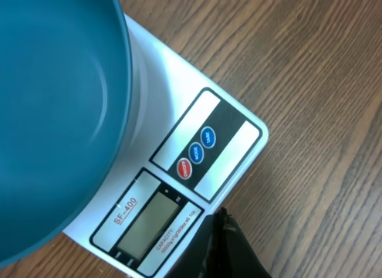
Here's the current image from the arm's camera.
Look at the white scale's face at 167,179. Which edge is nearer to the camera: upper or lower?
Upper
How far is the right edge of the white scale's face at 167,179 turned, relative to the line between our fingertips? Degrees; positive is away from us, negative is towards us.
6
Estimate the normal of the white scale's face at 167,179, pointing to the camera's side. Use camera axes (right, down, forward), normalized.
(-0.02, 0.08, -1.00)
